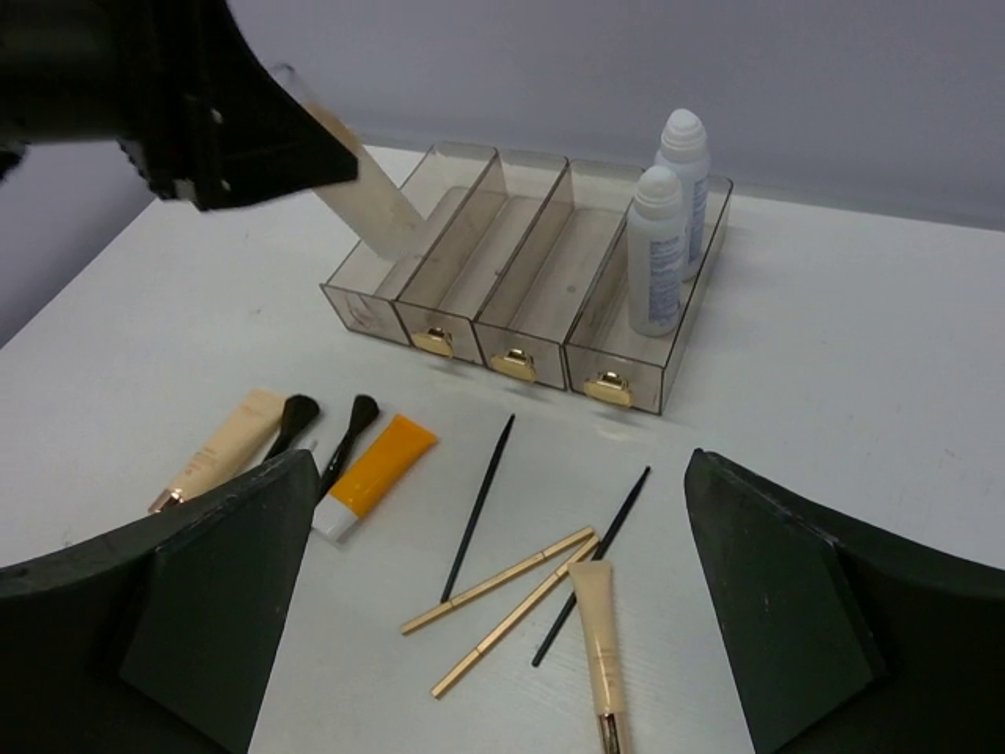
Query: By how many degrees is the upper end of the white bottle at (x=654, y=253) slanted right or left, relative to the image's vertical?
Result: Right by 3 deg
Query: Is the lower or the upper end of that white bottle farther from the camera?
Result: The lower end
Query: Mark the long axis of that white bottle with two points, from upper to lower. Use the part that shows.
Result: (x=658, y=167) and (x=651, y=335)
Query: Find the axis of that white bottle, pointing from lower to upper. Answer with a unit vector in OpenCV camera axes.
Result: (-0.15, -0.62, -0.77)
